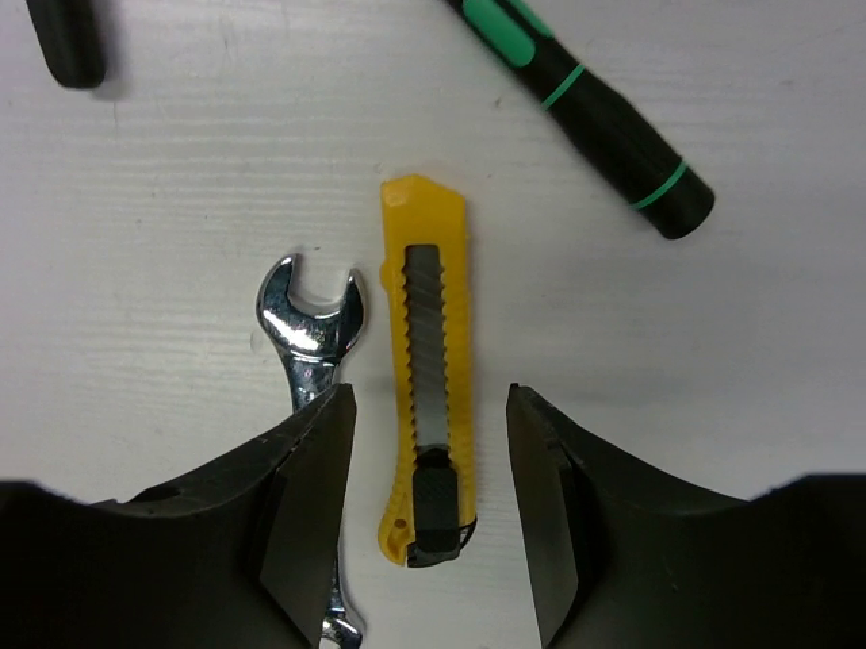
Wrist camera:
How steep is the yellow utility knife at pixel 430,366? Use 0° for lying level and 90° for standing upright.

1°

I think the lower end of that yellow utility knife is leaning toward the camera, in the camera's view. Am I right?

No

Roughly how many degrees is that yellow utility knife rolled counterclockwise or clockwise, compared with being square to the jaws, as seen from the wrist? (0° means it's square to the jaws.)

2° counterclockwise

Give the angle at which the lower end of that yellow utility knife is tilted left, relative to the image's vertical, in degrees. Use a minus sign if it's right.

-2

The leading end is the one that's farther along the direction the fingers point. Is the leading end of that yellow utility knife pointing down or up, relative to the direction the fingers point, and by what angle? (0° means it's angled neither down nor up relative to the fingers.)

59° up

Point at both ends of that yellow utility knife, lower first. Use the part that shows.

438,566 and 422,176

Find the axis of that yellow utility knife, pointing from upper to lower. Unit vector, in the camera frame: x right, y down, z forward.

(0.04, 0.95, 0.32)

